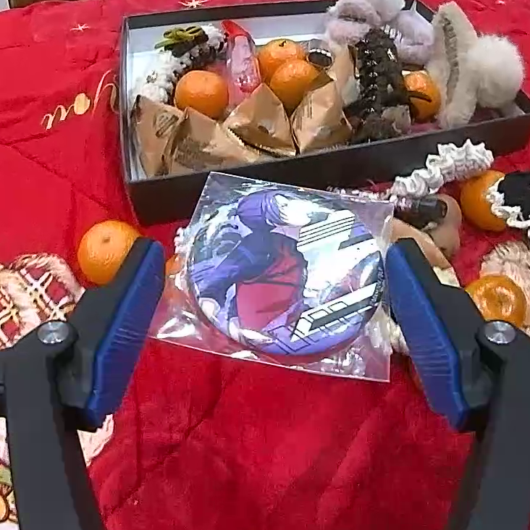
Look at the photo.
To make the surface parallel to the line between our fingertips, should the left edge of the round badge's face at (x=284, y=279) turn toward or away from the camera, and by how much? Turn it 2° away from the camera.
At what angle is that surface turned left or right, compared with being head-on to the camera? 4° right.
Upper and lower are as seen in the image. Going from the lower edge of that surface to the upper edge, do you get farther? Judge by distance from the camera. Yes.
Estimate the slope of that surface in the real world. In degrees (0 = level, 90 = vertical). 3°.
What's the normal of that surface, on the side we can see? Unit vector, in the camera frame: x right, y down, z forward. [0.03, -0.48, -0.88]
